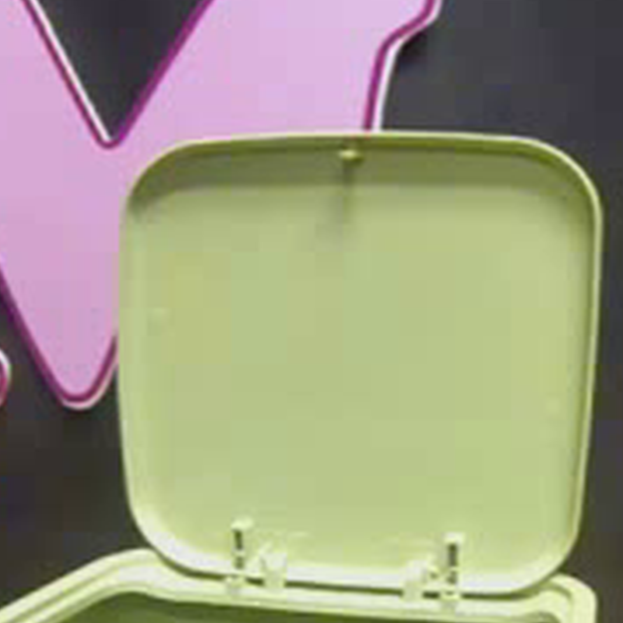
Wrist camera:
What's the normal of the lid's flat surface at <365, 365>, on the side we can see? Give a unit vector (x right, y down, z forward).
(-0.31, 0.07, -0.95)
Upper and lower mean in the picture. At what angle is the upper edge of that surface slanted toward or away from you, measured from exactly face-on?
7 deg toward me
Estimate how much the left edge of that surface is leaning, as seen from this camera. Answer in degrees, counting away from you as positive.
15
